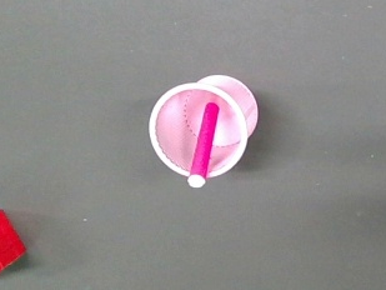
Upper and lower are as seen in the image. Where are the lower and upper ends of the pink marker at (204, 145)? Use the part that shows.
(195, 187) and (213, 102)

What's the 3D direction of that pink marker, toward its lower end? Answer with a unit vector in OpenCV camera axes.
x=-0.17, y=0.77, z=-0.62

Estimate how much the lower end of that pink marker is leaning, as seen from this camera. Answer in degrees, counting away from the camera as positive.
-39

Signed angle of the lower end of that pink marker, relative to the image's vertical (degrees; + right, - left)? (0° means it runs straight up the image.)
-12

